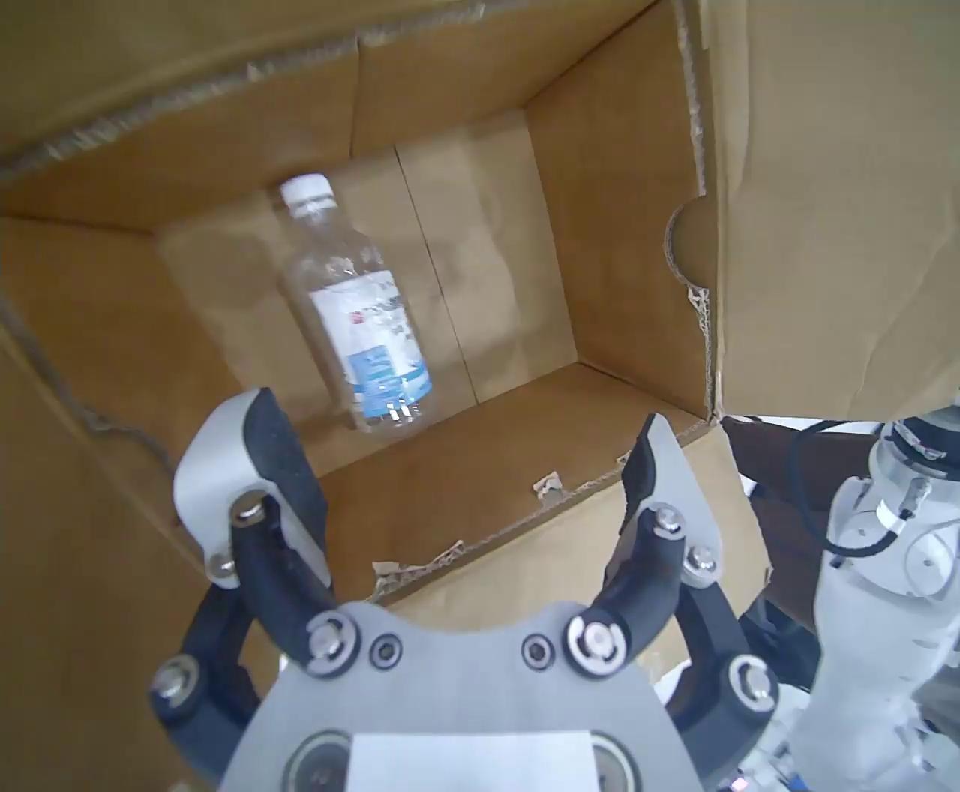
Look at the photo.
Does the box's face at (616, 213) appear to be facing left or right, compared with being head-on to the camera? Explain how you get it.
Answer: Normal (right, down, forward): x=-0.89, y=0.39, z=-0.22
Result: Left
